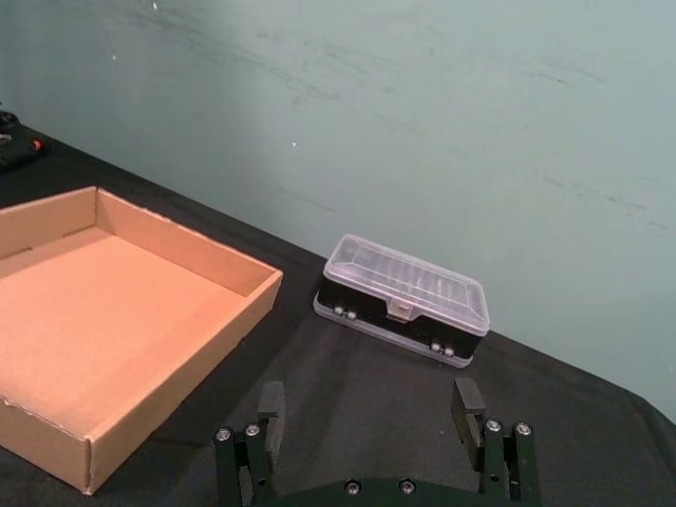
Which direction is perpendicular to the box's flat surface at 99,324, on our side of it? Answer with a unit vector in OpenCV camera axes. (0.30, -0.85, -0.43)
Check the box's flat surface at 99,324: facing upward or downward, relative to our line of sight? Up.
